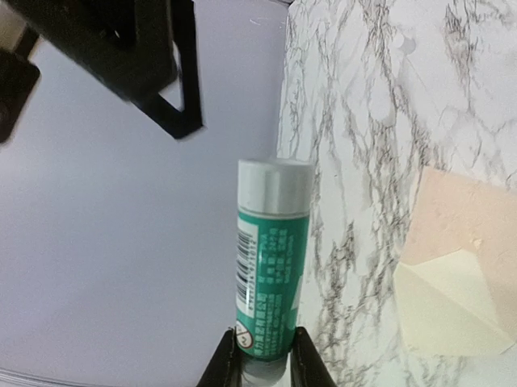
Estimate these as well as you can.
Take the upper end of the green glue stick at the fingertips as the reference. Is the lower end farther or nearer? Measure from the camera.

Farther

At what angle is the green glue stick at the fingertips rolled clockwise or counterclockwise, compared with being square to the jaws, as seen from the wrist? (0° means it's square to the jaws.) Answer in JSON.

{"direction": "CW", "degrees": 5}

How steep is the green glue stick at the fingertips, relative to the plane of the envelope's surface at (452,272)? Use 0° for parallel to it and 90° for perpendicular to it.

4°

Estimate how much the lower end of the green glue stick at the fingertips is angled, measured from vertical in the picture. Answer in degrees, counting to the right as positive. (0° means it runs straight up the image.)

-5

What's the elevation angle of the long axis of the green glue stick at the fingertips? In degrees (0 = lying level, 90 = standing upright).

4°

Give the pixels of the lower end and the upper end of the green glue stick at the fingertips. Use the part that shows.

(258,386) and (279,158)

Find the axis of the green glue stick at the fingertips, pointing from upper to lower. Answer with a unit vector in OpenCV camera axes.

[-0.07, 0.97, 0.21]

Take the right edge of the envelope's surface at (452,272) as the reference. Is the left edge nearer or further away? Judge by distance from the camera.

Further away

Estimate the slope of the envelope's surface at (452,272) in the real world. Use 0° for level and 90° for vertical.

1°

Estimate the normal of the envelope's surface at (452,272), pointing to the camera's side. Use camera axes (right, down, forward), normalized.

[-0.95, -0.06, -0.31]

